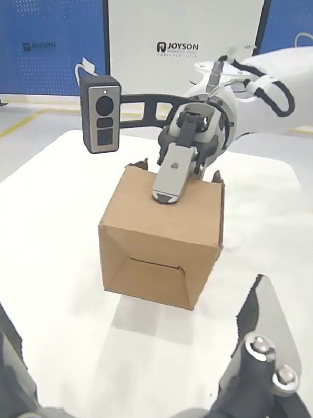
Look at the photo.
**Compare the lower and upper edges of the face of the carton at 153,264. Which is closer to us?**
The upper edge

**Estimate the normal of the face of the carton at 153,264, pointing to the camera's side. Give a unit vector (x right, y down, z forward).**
(-0.16, 0.57, -0.80)

